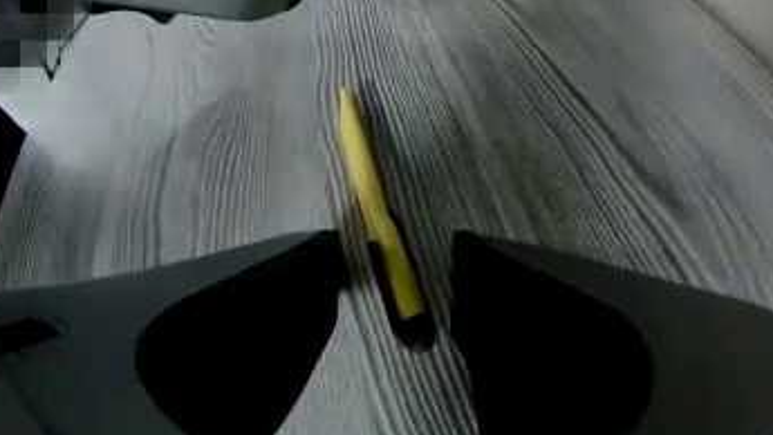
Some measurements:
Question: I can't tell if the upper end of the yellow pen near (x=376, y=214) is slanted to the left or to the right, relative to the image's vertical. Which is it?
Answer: Left.

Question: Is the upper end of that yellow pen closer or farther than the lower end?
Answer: Farther.

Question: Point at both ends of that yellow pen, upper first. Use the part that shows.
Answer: (x=339, y=89) and (x=421, y=349)

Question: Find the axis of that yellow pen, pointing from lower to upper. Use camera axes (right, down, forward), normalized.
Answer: (-0.29, -0.89, 0.35)

